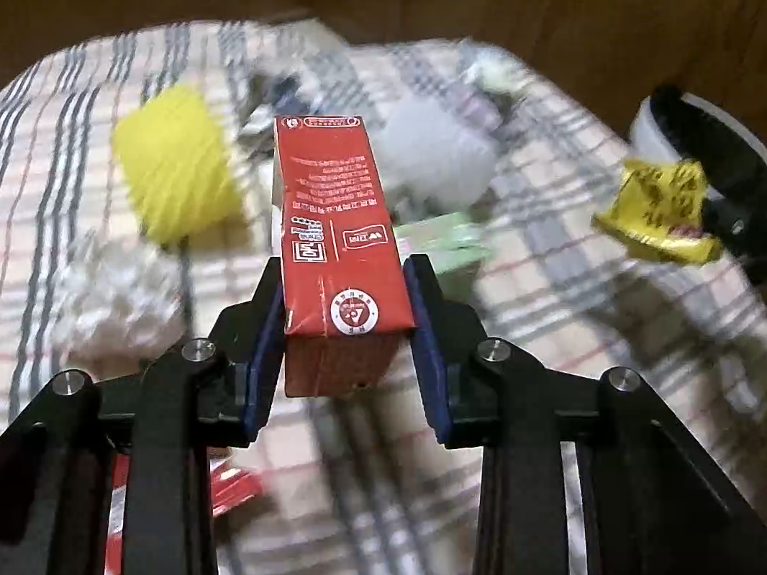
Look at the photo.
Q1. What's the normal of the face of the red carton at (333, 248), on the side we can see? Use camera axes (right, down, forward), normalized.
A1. [0.14, -0.54, -0.83]

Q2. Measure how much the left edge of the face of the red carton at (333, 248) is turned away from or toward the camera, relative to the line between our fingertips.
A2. 4 degrees toward.

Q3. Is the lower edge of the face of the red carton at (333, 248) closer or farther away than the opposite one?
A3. Closer.

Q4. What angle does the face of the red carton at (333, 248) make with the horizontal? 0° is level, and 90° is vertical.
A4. 2 degrees.

